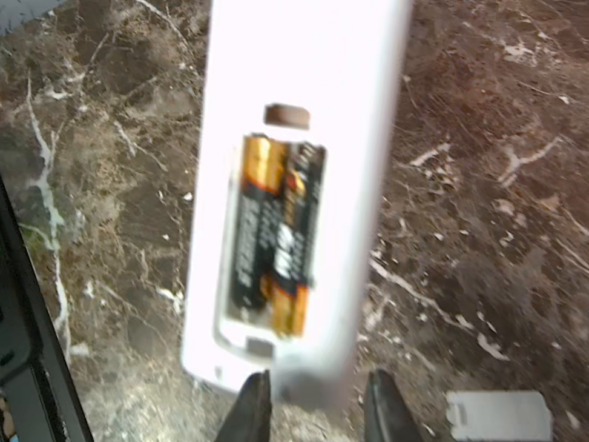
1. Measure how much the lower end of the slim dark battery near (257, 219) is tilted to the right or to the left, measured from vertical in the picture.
left by 6 degrees
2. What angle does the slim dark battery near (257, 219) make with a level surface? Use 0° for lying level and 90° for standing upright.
35 degrees
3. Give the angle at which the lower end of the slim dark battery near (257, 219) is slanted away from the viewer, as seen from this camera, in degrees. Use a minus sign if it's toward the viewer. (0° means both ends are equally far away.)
15
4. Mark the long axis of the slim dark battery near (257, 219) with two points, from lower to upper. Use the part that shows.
(248, 308) and (266, 136)
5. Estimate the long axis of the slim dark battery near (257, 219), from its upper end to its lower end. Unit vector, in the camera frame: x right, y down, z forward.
[-0.11, 0.96, 0.24]
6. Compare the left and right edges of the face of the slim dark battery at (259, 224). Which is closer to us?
right
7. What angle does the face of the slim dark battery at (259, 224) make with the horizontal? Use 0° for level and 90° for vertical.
35 degrees
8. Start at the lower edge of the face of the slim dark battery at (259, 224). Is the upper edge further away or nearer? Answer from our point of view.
nearer
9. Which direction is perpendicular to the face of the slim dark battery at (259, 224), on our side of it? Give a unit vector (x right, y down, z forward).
[-0.29, 0.20, -0.94]
